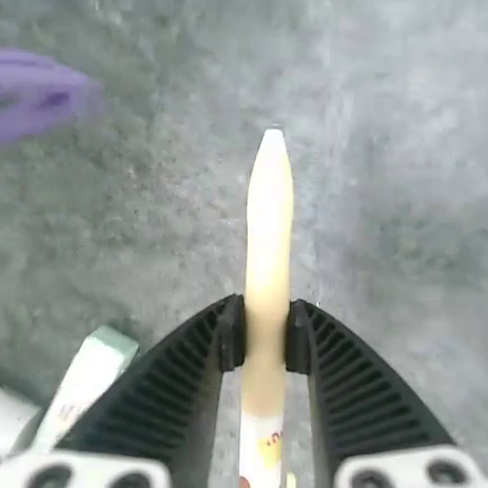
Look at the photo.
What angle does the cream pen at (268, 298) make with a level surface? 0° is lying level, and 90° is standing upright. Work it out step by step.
Ends: lower (260, 487); upper (274, 128)
Axis, upper to lower (right, down, forward): [-0.03, 0.99, 0.16]
Up: [-0.11, 0.13, -0.99]
Result: 1 degree
